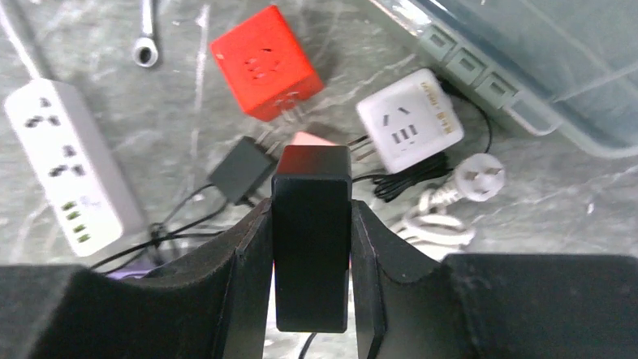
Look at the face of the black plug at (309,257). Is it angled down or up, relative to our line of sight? Down.
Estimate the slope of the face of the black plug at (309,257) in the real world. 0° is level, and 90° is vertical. 15 degrees.
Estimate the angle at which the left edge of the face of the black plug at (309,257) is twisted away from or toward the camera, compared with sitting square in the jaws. Away from the camera by 4 degrees.
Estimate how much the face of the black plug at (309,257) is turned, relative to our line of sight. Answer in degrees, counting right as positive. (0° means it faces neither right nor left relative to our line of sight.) -8
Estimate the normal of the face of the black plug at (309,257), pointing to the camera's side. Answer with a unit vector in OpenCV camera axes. (-0.10, 0.29, -0.95)
